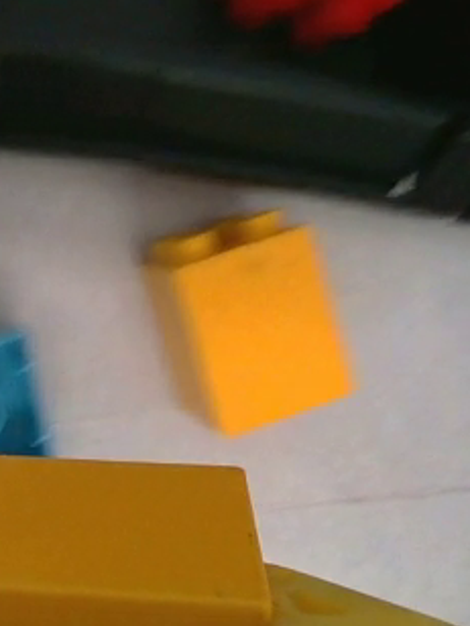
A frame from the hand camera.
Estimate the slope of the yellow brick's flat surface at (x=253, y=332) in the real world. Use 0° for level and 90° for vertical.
1°
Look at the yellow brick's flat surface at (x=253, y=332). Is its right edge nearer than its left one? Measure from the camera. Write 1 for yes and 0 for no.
0
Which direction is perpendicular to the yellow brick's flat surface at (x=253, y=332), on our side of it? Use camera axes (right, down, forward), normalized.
[0.34, 0.09, -0.94]
